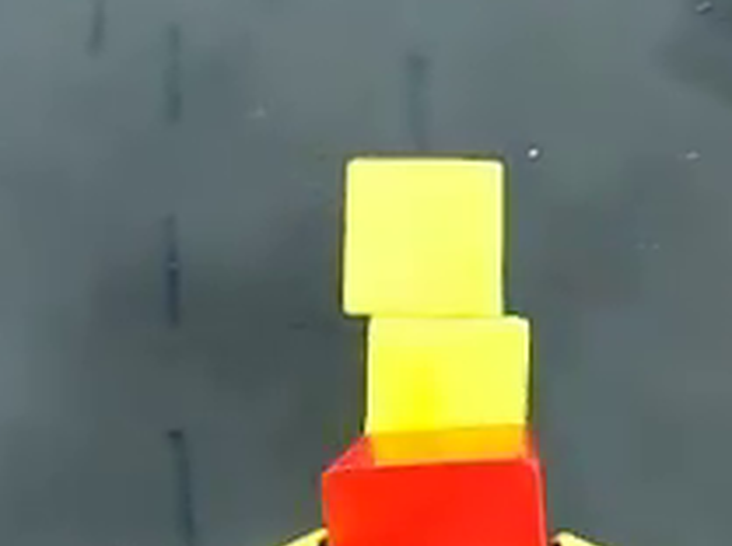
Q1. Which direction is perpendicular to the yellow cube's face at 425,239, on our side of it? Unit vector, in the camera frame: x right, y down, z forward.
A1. [-0.13, -0.04, -0.99]

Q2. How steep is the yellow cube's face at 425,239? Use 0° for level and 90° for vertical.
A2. 1°

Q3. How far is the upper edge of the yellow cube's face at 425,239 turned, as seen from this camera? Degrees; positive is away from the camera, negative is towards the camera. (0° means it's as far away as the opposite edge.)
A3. 5

